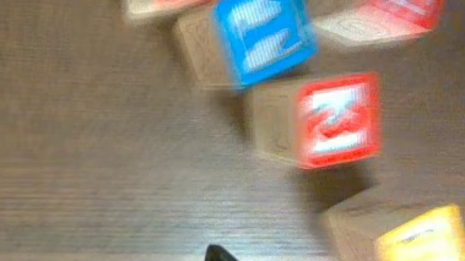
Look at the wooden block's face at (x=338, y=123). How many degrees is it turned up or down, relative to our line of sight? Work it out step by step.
Normal (right, down, forward): [0.52, 0.10, -0.85]
Result: Down by 7 deg.
